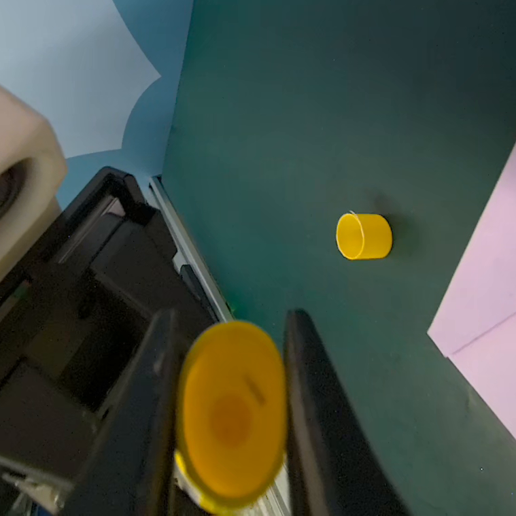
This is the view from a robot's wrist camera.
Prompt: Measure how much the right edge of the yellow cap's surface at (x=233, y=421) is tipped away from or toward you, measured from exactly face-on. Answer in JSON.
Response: {"direction": "away", "degrees": 4}

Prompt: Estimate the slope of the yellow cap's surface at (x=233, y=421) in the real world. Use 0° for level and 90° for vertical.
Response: 68 degrees.

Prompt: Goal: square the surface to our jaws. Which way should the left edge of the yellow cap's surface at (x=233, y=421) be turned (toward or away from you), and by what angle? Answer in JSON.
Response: {"turn": "away", "degrees": 3}

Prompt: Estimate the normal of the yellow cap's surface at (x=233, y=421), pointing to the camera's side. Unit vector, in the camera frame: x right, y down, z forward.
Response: x=0.13, y=-0.16, z=-0.98

